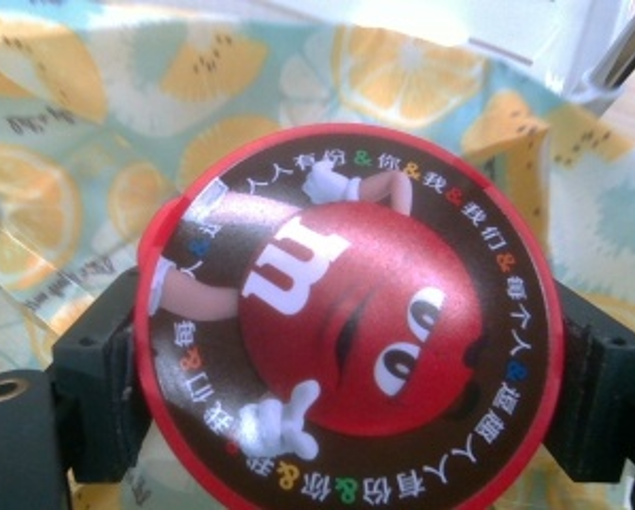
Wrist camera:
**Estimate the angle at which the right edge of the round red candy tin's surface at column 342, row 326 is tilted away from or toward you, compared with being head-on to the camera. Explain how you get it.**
Normal (right, down, forward): (0.07, -0.24, -0.97)
Result: 7° away

